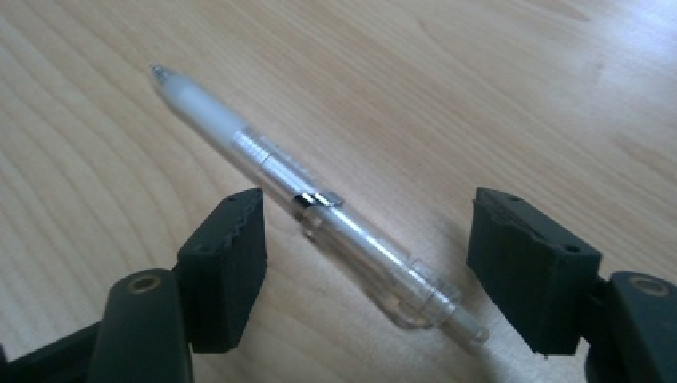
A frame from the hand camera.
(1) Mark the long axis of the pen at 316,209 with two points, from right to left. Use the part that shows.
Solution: 477,349 and 152,65
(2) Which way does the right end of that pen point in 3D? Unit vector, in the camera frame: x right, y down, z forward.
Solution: x=0.74, y=0.62, z=-0.26
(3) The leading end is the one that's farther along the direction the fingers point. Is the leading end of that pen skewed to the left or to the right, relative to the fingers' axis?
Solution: to the left
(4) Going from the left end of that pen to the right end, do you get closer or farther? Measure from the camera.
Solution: closer
